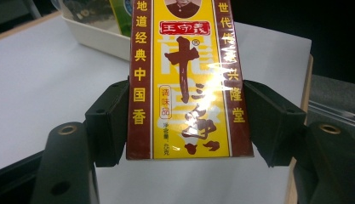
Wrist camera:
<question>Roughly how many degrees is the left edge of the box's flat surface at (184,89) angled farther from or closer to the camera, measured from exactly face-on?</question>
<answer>closer by 7°</answer>
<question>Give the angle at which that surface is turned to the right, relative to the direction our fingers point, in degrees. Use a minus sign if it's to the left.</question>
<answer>5</answer>
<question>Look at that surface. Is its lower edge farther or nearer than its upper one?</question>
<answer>nearer</answer>
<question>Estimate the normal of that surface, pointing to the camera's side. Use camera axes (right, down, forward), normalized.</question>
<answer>[0.08, -0.28, -0.96]</answer>
